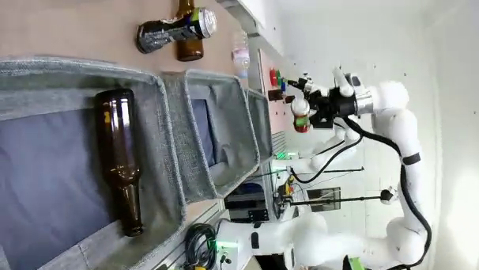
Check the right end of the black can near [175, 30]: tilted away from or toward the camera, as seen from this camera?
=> Toward.
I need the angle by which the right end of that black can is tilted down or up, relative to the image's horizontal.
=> Up by 16°.
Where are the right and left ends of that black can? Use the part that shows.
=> [216, 20] and [136, 42]
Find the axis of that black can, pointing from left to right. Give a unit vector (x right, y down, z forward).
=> x=0.96, y=-0.09, z=-0.27
